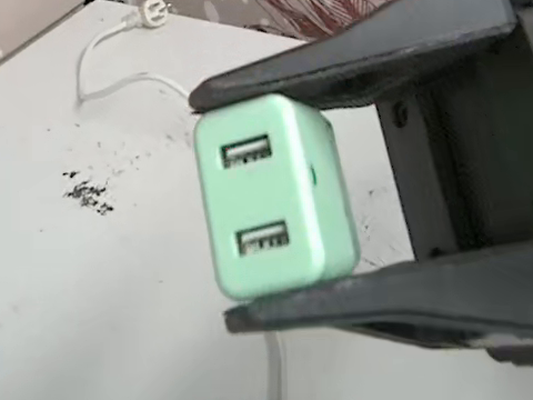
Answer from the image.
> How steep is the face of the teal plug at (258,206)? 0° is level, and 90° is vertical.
51 deg
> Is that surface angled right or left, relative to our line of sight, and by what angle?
left by 18 deg
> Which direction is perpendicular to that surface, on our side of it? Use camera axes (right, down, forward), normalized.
[-0.31, -0.01, -0.95]
